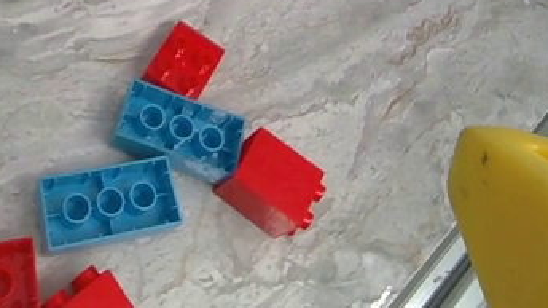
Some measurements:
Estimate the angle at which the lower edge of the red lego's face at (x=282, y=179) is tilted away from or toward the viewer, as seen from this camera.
toward the viewer by 15°
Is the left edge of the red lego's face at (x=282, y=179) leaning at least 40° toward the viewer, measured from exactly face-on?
no
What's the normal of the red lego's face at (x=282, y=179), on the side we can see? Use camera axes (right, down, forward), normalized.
x=0.40, y=-0.27, z=-0.88
